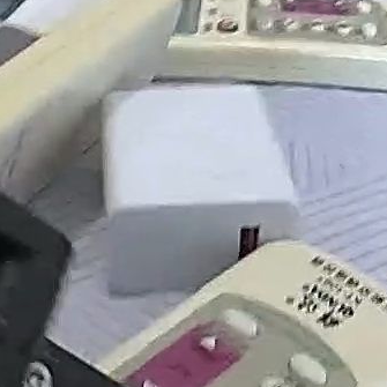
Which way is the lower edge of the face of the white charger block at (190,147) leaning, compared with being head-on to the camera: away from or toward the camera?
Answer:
Toward the camera
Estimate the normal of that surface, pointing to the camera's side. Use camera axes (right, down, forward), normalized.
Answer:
x=0.02, y=-0.79, z=-0.61
